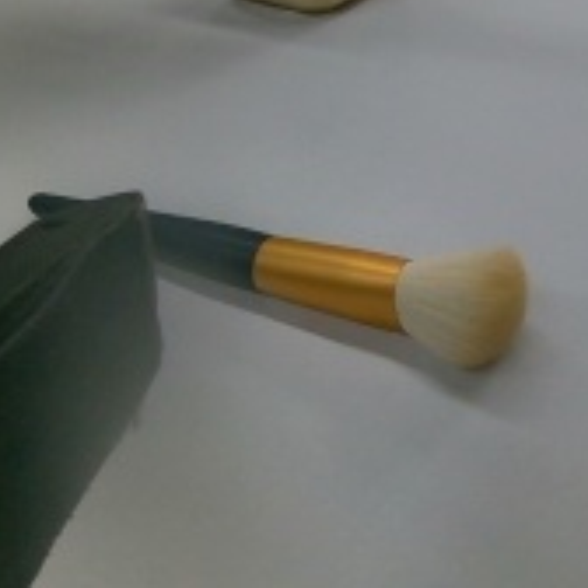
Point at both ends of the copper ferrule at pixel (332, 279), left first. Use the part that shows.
(254, 260) and (409, 297)
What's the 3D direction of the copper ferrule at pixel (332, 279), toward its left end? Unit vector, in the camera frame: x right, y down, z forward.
[-0.82, -0.22, 0.52]
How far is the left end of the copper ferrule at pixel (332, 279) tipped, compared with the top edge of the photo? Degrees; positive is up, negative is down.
13
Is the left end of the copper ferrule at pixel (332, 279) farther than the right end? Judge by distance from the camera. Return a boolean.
true
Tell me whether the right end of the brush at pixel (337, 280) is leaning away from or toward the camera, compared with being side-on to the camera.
toward the camera
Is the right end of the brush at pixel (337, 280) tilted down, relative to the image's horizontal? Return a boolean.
true
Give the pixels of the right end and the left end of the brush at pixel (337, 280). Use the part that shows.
(521, 323) and (143, 233)
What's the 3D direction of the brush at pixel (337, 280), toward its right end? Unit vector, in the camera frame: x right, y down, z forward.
[0.77, 0.21, -0.60]
